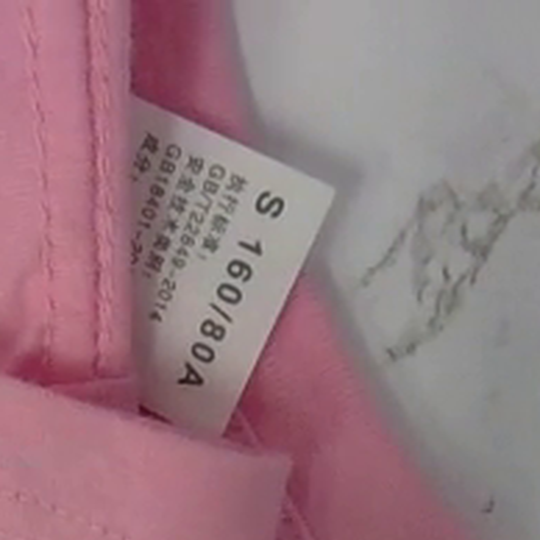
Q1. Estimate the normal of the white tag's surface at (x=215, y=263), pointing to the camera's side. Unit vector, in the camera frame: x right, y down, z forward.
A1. (-0.15, -0.04, -0.99)

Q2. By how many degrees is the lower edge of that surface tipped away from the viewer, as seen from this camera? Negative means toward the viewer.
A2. -2

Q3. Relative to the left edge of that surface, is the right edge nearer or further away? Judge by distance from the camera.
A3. nearer

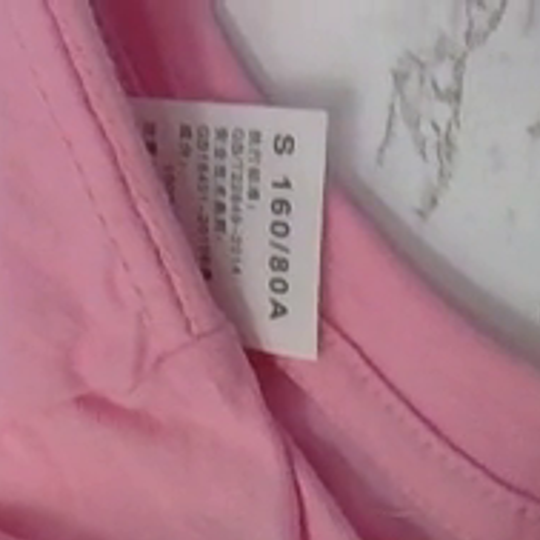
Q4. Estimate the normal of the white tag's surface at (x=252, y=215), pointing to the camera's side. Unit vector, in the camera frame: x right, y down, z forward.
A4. (-0.49, 0.01, -0.87)

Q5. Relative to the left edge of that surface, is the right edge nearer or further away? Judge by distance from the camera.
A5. nearer

